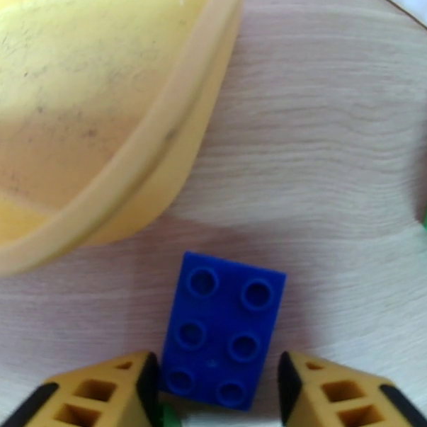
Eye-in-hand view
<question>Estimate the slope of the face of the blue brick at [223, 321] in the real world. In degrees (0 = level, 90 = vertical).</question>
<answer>4°</answer>
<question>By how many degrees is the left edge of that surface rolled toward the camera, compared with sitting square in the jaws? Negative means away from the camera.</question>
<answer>-7</answer>
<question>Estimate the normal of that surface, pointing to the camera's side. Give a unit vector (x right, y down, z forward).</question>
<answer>(-0.13, -0.17, -0.98)</answer>
